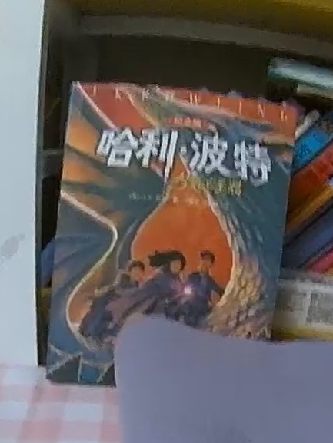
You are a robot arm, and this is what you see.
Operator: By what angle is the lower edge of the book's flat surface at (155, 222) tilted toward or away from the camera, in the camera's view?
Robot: toward the camera by 5 degrees
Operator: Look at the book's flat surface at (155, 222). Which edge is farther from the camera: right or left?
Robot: the left edge
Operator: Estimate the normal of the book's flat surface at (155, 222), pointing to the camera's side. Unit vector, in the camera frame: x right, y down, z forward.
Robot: [-0.14, -0.09, -0.99]
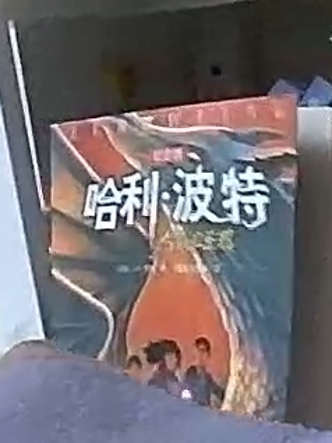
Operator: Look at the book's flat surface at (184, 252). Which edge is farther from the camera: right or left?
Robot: the left edge
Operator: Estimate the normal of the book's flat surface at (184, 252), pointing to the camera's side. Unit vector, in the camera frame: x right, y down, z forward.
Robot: [-0.67, -0.04, -0.74]
